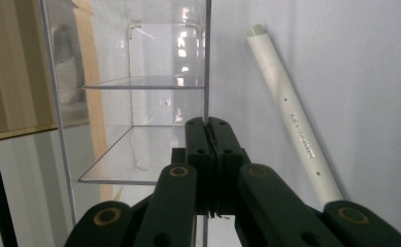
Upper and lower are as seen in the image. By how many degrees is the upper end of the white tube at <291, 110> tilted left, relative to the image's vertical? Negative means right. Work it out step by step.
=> Ends: upper <252, 27>; lower <333, 203>
Result: 25
